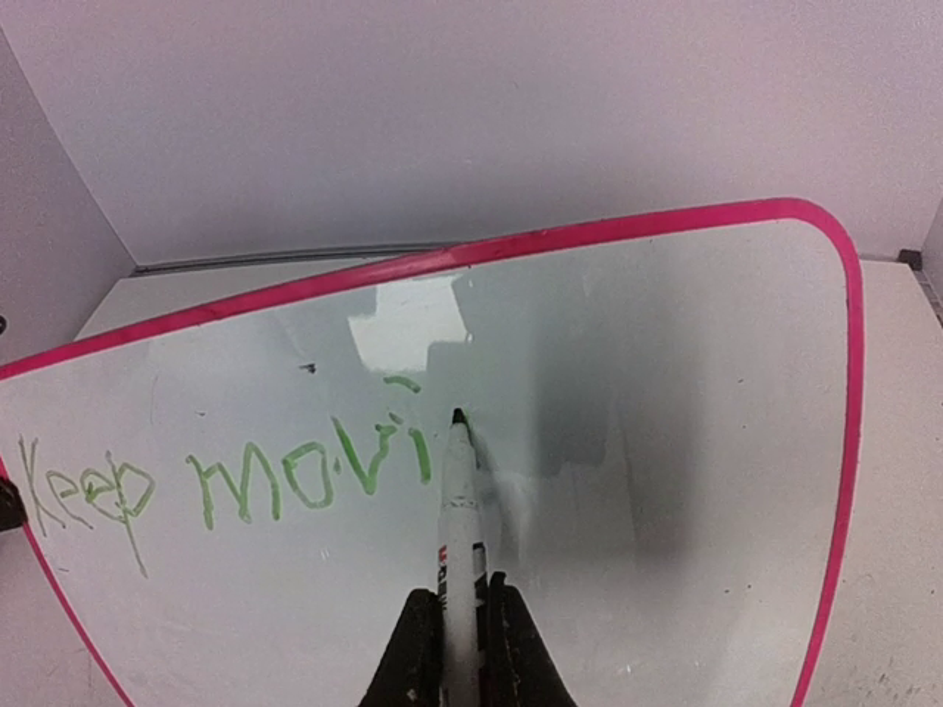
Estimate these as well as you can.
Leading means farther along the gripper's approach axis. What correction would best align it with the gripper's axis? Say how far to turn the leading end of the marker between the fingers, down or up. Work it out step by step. Ends: upper [457, 408]; lower [467, 706]
Axis, lower to upper (right, down, forward): (-0.04, -0.36, 0.93)
Fingers: (-0.02, -0.44, 0.90)
Result: Turn it up by 5 deg.
